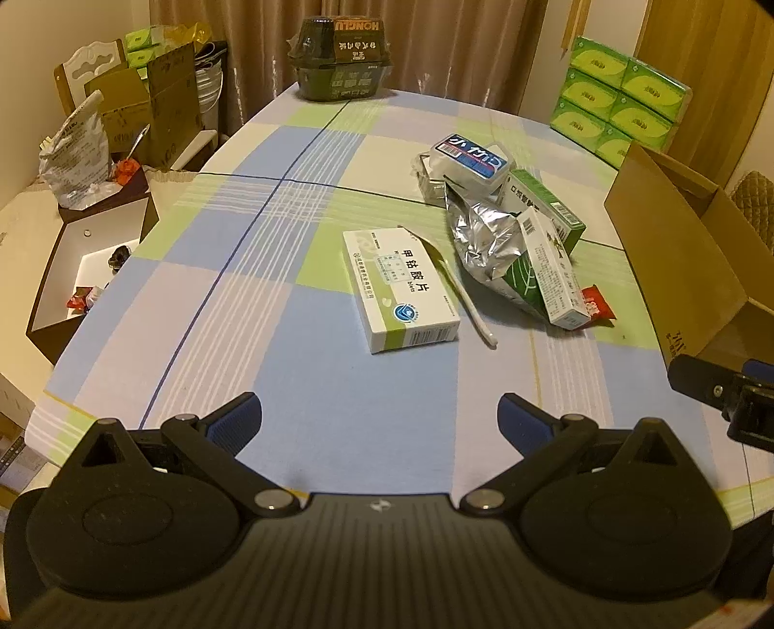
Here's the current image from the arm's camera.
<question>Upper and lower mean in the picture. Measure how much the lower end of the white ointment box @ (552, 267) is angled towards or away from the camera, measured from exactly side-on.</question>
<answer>Towards by 32°</answer>
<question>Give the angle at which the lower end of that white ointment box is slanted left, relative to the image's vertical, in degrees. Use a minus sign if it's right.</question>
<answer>-18</answer>
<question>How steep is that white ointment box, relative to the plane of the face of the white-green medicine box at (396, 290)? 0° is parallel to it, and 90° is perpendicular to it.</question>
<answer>11°</answer>
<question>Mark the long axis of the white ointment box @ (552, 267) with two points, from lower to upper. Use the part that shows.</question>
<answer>(570, 330) and (531, 206)</answer>
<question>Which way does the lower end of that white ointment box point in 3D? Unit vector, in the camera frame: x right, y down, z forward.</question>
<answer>[0.03, 0.88, -0.47]</answer>
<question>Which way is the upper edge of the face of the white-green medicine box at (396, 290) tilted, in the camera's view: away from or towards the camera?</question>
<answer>Away</answer>
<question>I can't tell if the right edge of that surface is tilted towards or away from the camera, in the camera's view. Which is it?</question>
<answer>Away</answer>
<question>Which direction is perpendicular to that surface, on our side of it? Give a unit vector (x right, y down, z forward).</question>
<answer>[0.12, -0.63, -0.76]</answer>
